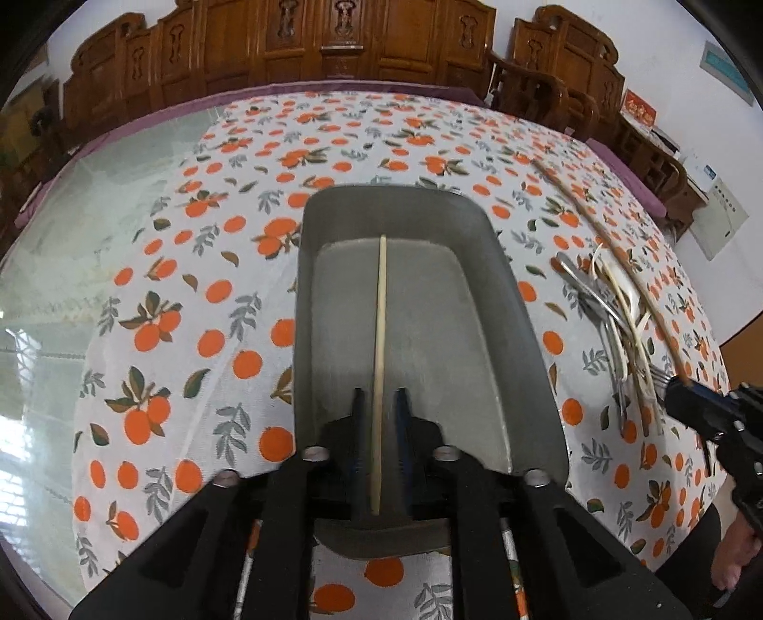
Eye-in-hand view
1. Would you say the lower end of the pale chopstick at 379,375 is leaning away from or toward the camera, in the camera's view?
toward
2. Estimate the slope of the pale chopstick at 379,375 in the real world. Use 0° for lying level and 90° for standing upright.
0 degrees
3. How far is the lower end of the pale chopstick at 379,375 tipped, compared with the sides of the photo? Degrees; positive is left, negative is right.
2
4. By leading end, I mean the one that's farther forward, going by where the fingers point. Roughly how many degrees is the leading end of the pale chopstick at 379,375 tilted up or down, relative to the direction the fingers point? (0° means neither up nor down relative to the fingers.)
46 degrees up
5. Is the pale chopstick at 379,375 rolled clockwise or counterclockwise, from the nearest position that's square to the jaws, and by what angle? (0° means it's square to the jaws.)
2 degrees clockwise
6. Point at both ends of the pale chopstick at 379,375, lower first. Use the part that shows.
374,515 and 383,234
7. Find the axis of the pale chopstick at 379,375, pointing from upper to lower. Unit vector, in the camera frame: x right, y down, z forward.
[-0.03, 0.85, -0.52]
